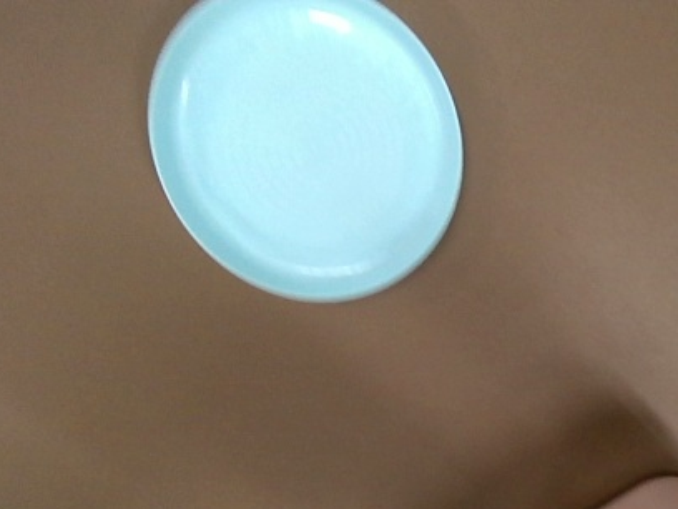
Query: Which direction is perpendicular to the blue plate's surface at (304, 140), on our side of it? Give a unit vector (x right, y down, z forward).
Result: (-0.09, 0.26, -0.96)
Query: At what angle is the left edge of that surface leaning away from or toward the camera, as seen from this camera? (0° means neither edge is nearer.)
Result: away by 8°
